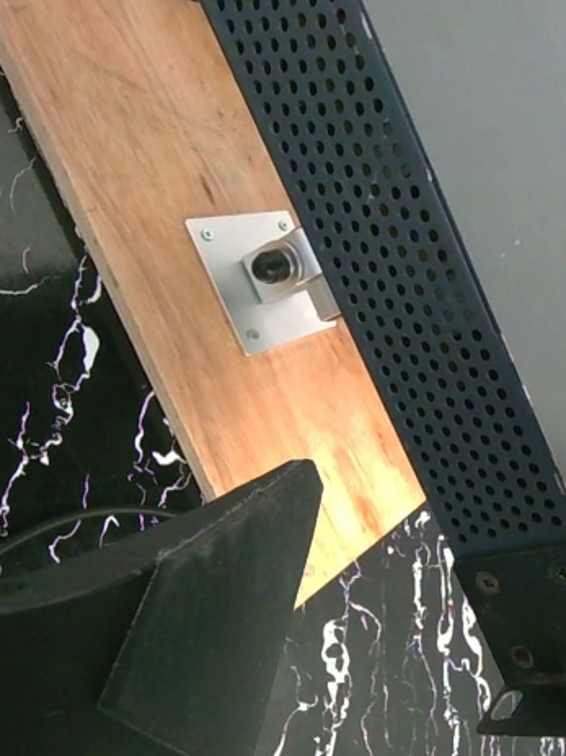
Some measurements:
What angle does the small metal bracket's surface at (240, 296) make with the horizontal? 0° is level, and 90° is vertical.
3°.
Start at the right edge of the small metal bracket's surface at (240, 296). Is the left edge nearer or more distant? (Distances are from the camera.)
Nearer.
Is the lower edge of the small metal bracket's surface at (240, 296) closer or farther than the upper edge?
Closer.
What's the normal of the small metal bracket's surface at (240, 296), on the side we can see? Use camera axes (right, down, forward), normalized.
[0.62, -0.28, -0.74]
